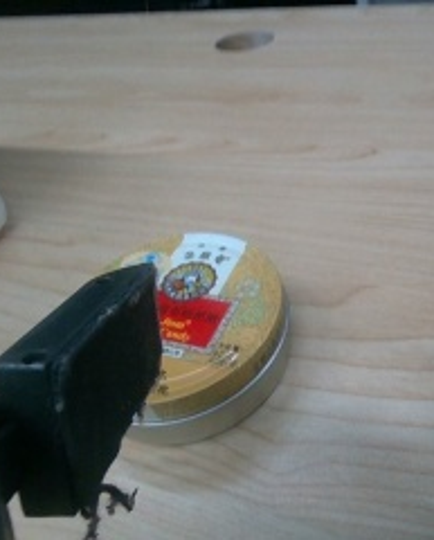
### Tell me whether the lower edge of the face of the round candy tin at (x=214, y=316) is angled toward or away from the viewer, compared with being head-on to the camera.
toward

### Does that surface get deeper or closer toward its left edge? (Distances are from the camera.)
deeper

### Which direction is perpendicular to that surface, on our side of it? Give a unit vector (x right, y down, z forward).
(-0.23, -0.73, -0.65)

